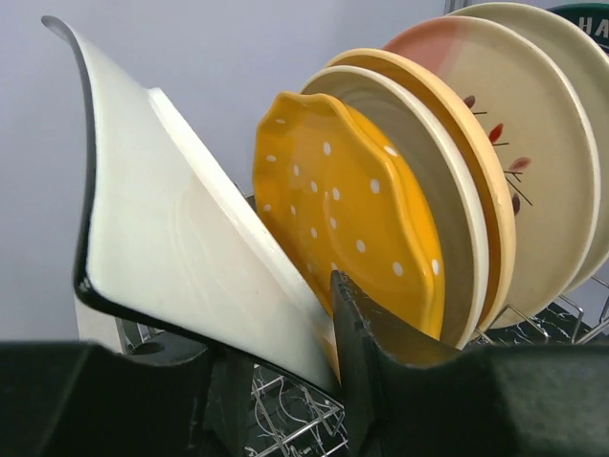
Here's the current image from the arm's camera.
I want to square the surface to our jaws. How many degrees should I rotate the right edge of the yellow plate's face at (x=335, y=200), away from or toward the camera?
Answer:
Turn it 59° away from the camera
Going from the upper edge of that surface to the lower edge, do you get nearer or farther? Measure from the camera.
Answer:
Farther
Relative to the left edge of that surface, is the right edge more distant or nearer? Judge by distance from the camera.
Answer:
Nearer
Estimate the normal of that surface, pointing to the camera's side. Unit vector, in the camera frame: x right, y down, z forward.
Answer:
(-0.85, 0.12, -0.50)
